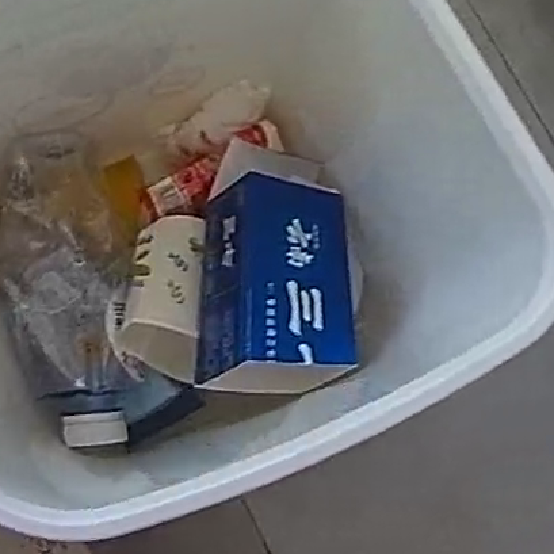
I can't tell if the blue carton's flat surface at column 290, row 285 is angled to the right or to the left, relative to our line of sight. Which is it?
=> To the right
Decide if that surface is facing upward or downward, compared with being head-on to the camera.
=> Upward
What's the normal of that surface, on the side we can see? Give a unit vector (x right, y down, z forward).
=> (0.38, -0.41, -0.83)
